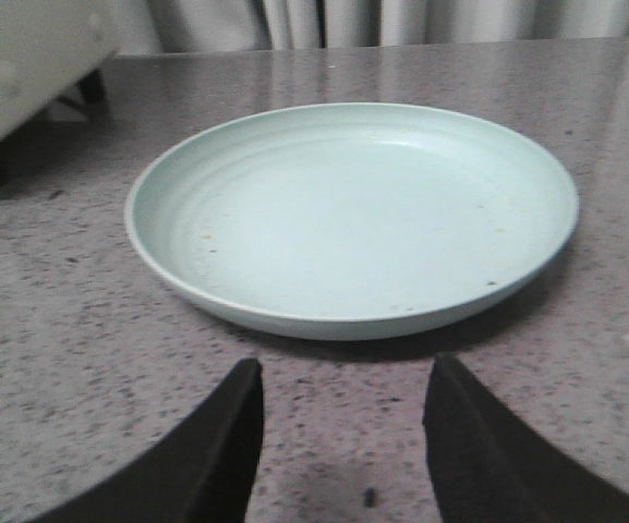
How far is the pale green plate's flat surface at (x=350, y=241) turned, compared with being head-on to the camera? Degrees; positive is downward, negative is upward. -55
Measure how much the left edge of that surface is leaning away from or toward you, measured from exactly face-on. 2 deg away.
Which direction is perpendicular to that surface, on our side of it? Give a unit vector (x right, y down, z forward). [-0.06, -0.79, -0.61]
